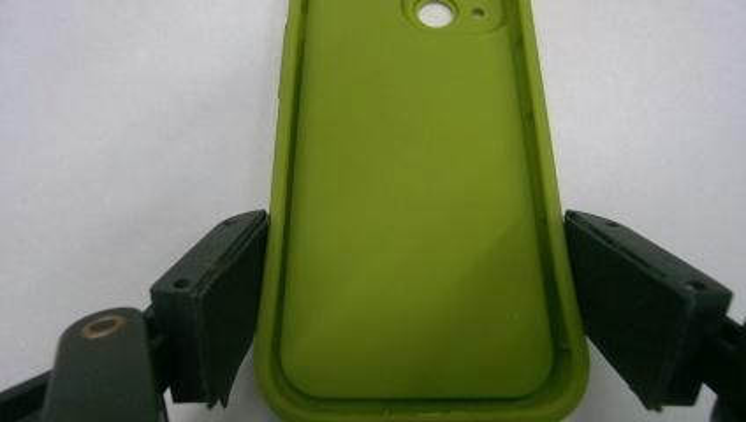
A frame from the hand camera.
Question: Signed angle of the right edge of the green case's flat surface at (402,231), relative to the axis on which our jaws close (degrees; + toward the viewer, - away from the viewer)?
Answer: 0

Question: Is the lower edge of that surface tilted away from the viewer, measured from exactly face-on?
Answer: nope

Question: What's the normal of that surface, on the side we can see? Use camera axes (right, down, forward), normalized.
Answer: x=0.01, y=-0.28, z=-0.96

